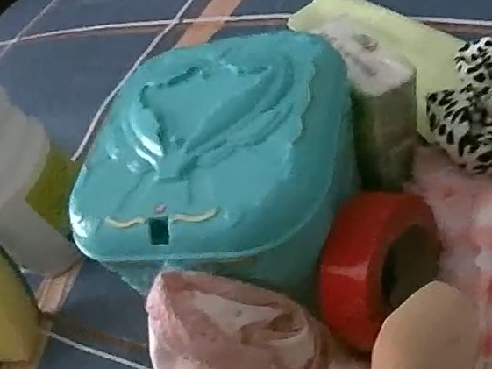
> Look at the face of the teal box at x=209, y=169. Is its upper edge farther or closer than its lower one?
Farther
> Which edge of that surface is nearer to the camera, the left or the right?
Right
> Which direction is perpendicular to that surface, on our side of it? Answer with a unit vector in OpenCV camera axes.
[-0.35, -0.55, -0.76]
